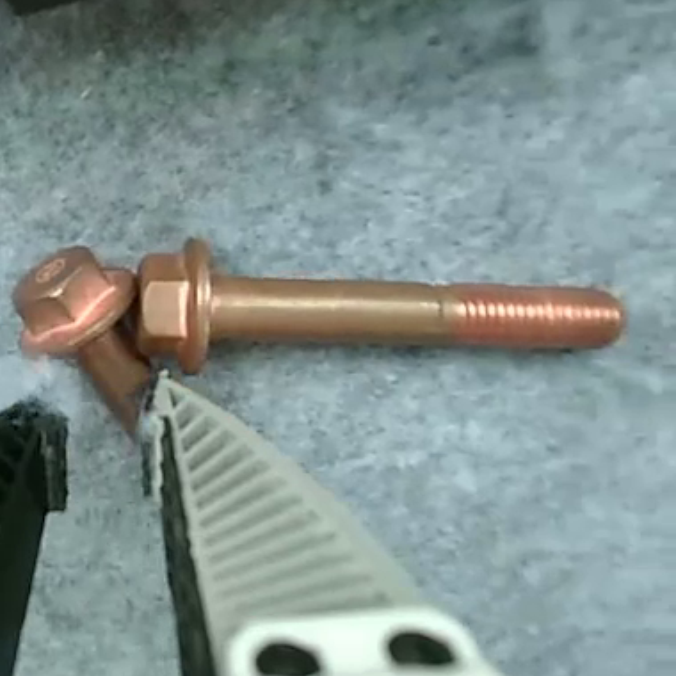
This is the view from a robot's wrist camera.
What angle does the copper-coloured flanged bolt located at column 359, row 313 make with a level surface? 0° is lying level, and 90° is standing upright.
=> 6 degrees
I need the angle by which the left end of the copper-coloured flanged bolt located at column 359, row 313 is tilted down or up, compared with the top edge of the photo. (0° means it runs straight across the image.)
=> Up by 1 degree
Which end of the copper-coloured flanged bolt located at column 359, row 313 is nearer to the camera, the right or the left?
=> Left
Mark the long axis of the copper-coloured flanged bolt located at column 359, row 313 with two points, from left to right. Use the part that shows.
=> column 138, row 308 and column 623, row 319
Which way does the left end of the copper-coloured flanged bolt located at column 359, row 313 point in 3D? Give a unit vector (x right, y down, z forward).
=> x=-0.93, y=-0.01, z=-0.36
